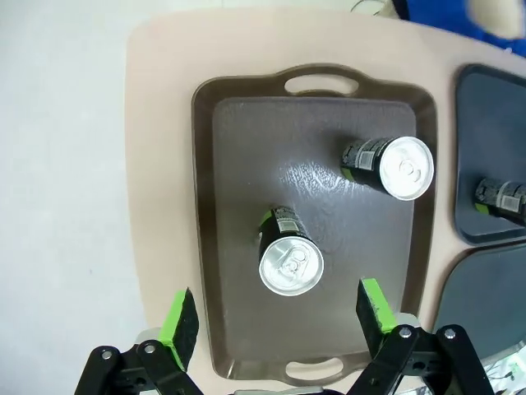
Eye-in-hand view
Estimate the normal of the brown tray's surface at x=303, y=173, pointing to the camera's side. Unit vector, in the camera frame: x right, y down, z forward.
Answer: [0.02, 0.18, -0.98]
